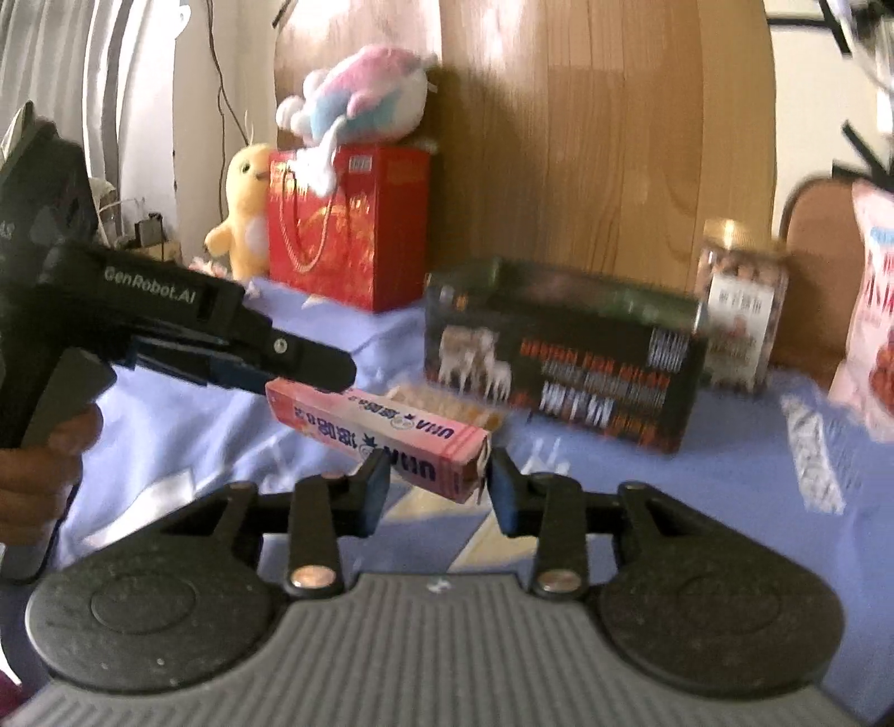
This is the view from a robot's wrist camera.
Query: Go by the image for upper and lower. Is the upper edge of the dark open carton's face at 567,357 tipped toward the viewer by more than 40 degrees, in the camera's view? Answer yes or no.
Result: no
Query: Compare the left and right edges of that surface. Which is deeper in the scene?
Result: left
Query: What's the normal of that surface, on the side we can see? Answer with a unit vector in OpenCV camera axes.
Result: x=-0.53, y=0.30, z=-0.79
